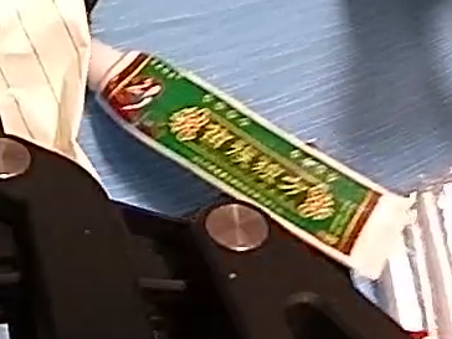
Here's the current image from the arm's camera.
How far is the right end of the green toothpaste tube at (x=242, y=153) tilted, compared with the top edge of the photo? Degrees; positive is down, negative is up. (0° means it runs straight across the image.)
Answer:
31
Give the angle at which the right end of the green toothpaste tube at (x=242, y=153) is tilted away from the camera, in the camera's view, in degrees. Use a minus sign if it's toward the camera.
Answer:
-1
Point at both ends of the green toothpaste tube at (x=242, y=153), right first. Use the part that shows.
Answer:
(x=399, y=244) and (x=84, y=56)
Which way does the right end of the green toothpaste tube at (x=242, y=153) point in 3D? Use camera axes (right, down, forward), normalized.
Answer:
(0.84, 0.54, -0.02)
